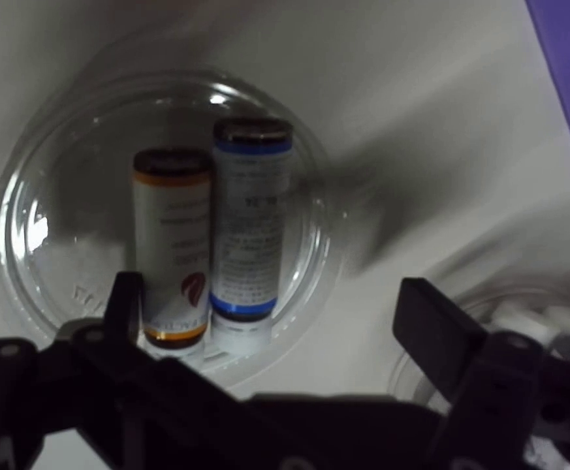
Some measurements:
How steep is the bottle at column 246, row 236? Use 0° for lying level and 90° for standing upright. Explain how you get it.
Ends: upper column 256, row 117; lower column 235, row 354
Axis, lower to upper (right, down, forward): [0.11, -0.92, -0.38]
Up: [0.30, 0.39, -0.87]
Result: 0 degrees.

